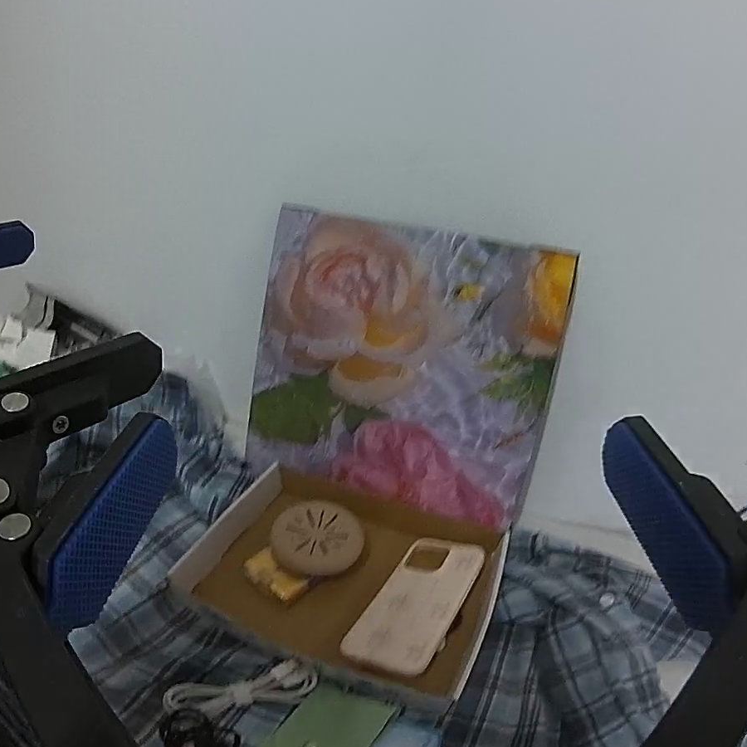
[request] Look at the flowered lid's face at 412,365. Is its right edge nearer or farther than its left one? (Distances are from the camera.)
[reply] Nearer.
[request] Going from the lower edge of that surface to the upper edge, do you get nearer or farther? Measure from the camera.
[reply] Nearer.
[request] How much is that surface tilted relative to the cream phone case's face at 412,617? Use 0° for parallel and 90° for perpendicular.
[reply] 74°.
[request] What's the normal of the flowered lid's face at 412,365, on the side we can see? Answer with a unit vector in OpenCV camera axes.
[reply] [-0.42, 0.15, -0.90]
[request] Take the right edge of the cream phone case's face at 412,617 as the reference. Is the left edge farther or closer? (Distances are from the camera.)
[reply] Farther.
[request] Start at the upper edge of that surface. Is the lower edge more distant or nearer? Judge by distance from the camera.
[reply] Nearer.
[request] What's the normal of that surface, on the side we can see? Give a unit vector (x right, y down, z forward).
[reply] [-0.20, -0.91, -0.36]
